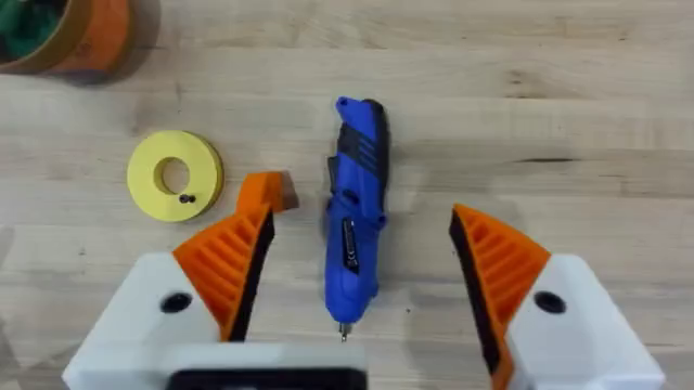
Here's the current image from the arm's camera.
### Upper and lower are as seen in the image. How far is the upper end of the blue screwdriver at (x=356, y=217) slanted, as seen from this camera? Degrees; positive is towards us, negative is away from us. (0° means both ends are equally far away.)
3

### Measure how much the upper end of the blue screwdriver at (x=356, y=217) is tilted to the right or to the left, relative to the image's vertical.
5° right

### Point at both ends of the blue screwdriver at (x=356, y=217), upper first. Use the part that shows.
(x=367, y=99) and (x=344, y=341)

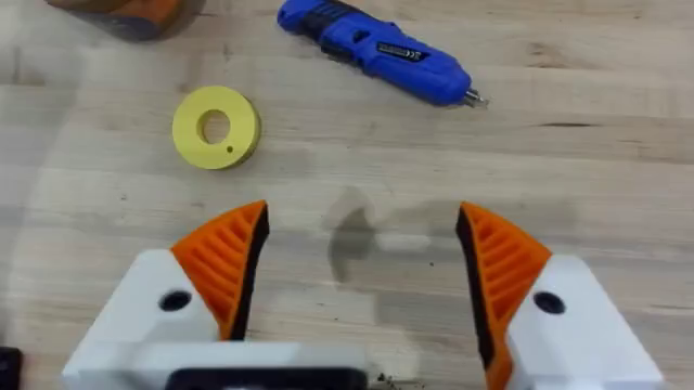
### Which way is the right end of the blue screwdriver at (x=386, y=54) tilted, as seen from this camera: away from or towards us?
Towards

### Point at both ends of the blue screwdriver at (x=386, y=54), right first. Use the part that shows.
(x=490, y=99) and (x=280, y=8)

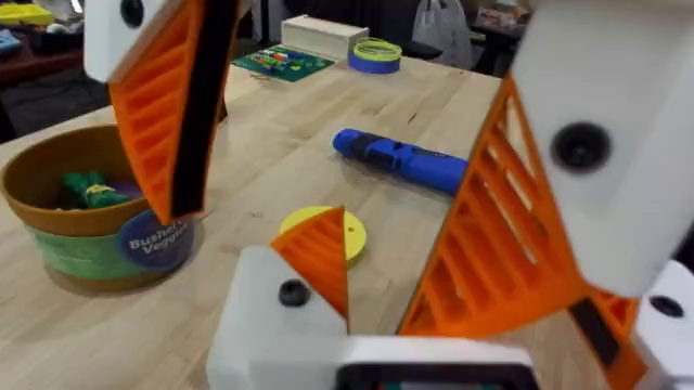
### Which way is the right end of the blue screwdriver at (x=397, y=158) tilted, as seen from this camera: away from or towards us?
Towards

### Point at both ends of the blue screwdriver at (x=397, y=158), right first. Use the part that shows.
(x=461, y=180) and (x=334, y=137)

